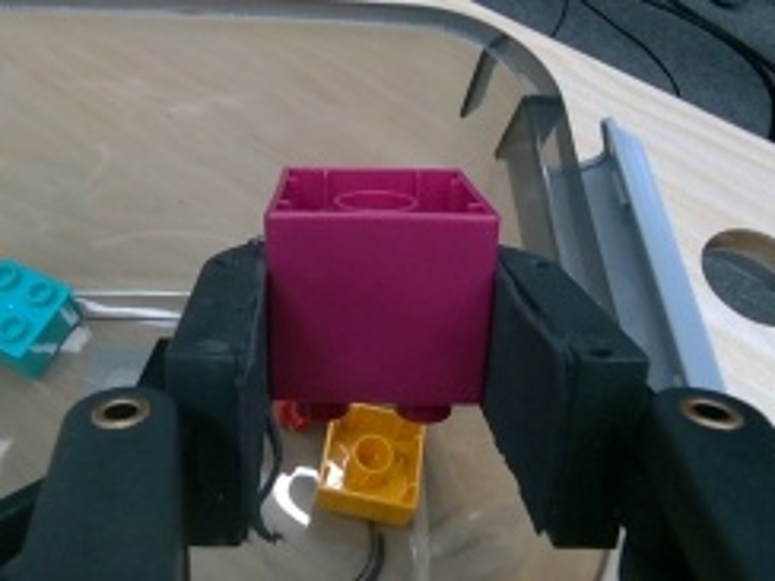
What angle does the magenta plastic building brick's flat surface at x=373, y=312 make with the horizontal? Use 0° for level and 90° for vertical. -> 51 deg.
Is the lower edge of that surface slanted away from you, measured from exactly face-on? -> Yes.
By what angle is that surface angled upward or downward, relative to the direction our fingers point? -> 1 deg upward.
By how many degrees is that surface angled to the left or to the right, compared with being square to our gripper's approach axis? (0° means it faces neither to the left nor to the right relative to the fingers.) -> 3 deg to the left.
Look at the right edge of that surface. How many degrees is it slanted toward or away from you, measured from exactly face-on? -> 1 deg away from me.
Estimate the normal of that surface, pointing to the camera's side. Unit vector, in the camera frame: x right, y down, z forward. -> (0.04, 0.34, -0.94)
